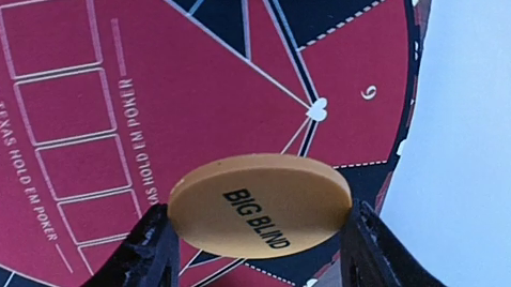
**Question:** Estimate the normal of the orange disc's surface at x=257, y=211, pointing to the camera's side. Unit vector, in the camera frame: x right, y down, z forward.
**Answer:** (0.06, 0.72, -0.69)

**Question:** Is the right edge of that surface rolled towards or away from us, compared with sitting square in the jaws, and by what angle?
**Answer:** away from us by 3 degrees

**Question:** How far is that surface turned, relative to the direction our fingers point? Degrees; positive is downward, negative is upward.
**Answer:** 5

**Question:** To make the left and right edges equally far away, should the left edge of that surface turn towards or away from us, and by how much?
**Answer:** turn it away from us by 6 degrees

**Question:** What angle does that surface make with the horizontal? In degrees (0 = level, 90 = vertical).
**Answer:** 25 degrees

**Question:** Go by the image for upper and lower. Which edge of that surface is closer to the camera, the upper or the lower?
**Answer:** the upper edge

